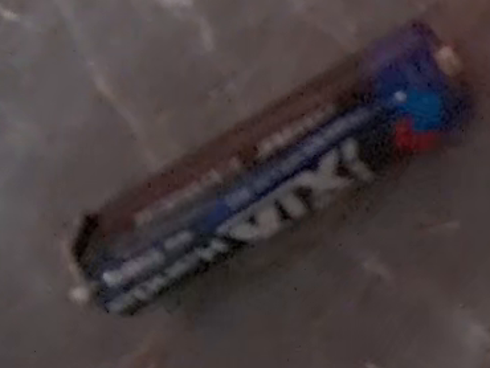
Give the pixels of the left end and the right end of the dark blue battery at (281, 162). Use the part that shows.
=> (75, 282) and (460, 59)
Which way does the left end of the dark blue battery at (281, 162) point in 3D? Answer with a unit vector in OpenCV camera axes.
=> (-0.76, 0.51, 0.42)
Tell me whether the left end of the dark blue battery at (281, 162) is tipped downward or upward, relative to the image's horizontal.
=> Down
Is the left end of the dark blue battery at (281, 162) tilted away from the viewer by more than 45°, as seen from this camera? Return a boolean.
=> False
